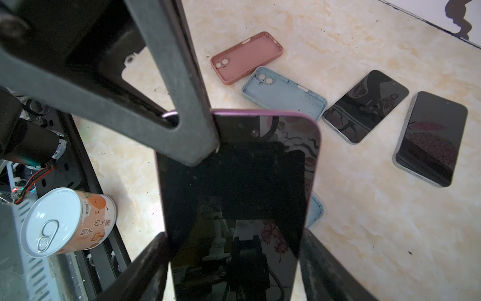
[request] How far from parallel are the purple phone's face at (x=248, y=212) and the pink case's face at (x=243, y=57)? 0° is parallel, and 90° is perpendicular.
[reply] 38 degrees
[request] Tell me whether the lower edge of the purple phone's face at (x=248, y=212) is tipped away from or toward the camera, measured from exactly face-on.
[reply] away
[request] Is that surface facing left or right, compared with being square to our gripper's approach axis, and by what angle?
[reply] 0 degrees
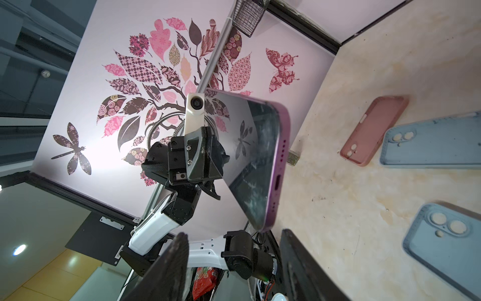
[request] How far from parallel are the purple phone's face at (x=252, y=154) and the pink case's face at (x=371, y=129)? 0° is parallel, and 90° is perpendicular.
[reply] 32 degrees
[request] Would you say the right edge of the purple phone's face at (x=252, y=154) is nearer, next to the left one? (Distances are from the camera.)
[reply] yes
